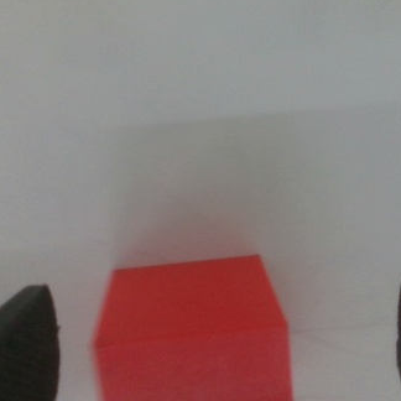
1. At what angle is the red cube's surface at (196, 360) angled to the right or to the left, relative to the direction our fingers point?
4 degrees to the right
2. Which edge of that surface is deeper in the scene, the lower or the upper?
The lower edge
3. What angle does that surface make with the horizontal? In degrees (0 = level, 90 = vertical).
2 degrees
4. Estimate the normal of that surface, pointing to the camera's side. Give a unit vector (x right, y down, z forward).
[0.04, 0.19, -0.98]
